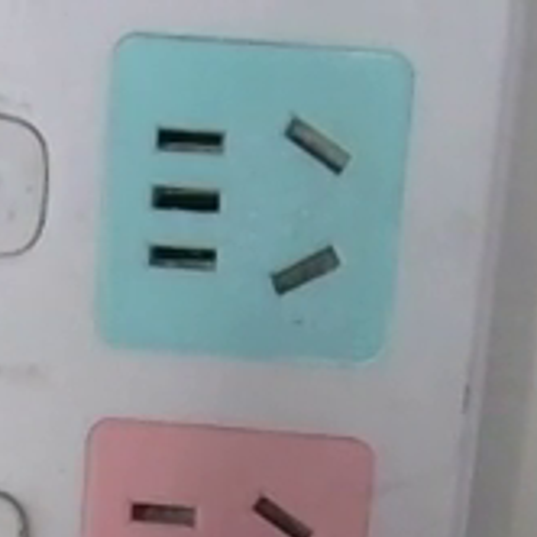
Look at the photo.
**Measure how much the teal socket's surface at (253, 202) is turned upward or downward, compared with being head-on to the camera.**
10 degrees upward

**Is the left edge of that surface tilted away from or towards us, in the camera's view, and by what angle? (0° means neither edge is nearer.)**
2 degrees towards us

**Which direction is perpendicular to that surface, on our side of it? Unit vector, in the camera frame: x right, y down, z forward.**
x=0.04, y=-0.13, z=-0.99

